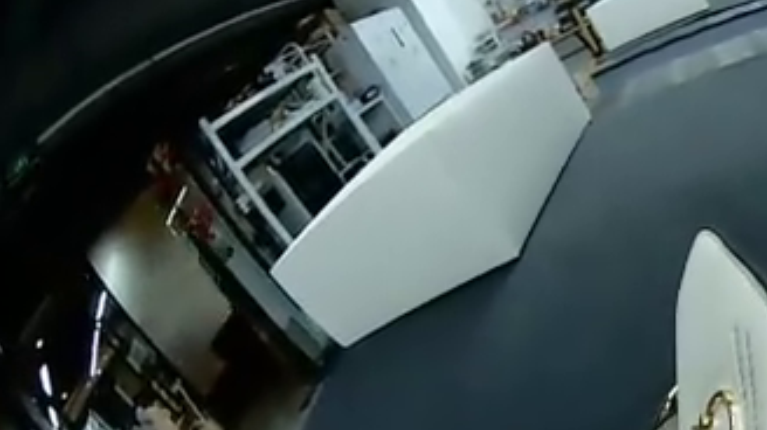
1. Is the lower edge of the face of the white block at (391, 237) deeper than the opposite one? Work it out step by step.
Normal (right, down, forward): x=-0.47, y=0.49, z=-0.74
Result: yep
